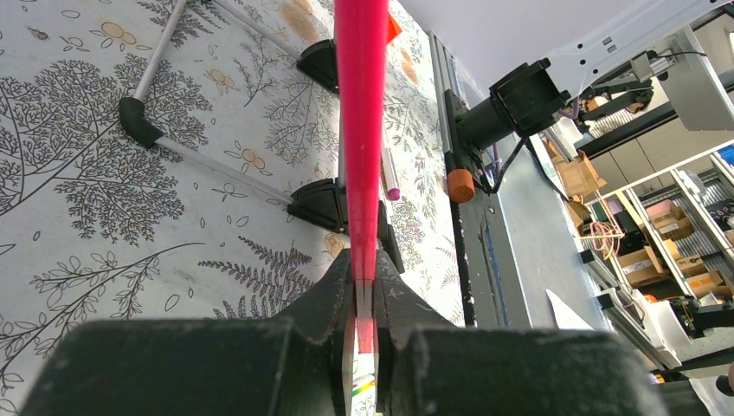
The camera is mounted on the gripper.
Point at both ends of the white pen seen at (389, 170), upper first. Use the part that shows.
(383, 139) and (395, 200)
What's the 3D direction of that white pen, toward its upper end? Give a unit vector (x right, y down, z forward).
(-0.12, -0.82, 0.56)
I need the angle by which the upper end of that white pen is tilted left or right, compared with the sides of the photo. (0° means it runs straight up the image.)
11° left
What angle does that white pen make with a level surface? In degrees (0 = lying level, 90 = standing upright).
1°
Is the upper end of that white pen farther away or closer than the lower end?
farther away
